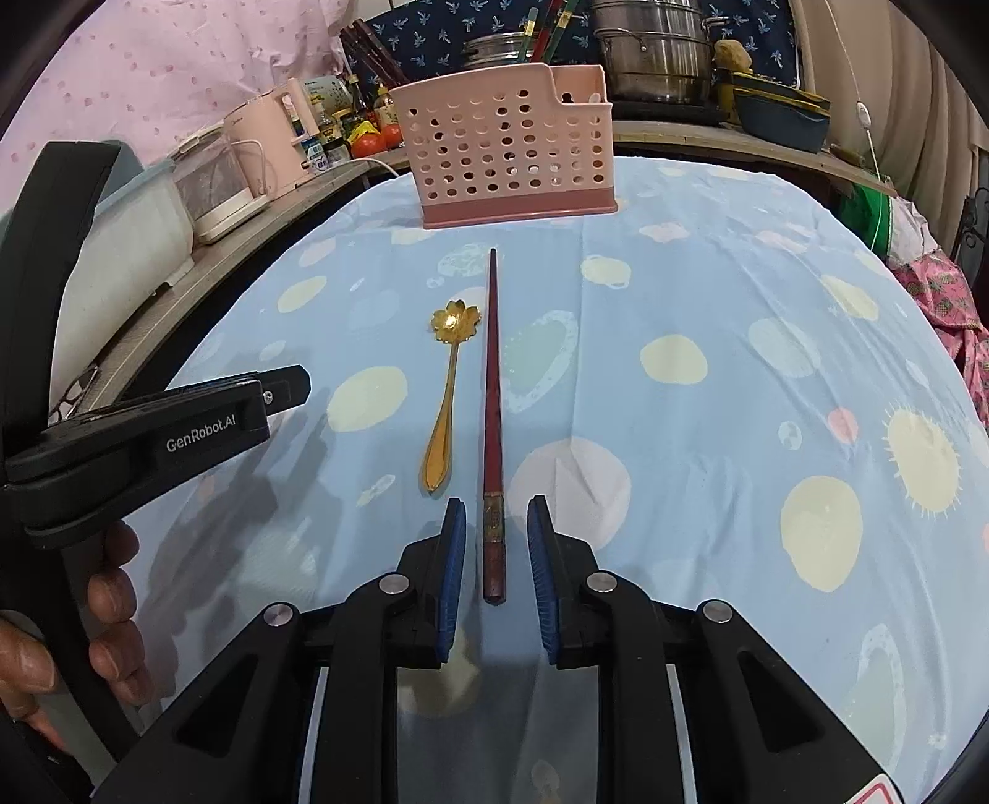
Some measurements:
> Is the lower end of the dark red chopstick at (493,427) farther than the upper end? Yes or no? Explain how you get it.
Ends: lower (494,605); upper (492,248)
Axis, upper to lower (right, down, forward): (0.00, 0.74, -0.68)
Result: No.
